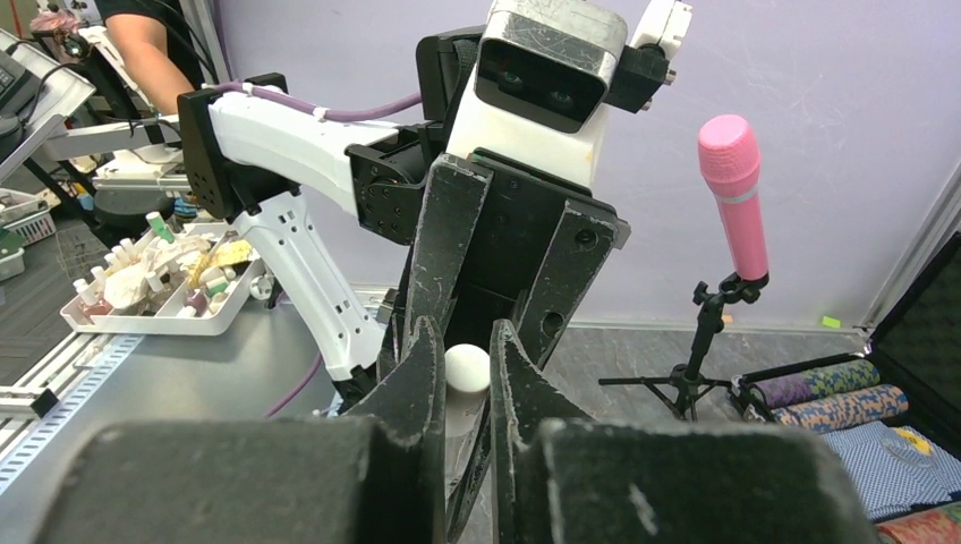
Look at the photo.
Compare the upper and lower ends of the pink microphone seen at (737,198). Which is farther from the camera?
Lower

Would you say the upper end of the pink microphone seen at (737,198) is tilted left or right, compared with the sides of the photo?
Left

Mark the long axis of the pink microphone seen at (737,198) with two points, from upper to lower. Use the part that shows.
(720,116) and (754,280)

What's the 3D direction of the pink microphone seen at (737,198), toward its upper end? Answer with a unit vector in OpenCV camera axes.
[-0.50, -0.50, -0.71]

